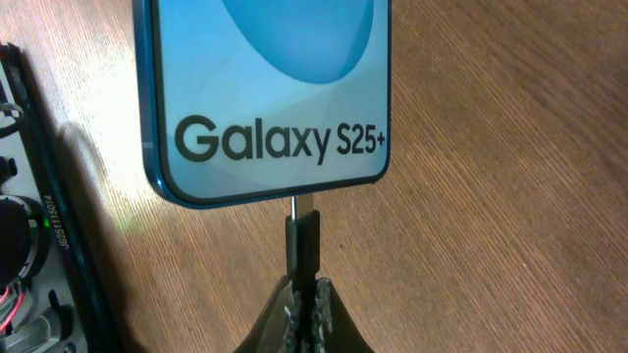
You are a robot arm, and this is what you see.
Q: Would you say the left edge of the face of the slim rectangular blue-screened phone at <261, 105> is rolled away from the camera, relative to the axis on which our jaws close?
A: no
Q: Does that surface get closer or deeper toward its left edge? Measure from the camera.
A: closer
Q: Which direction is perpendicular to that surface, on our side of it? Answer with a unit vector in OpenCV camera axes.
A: (0.69, 0.06, -0.72)
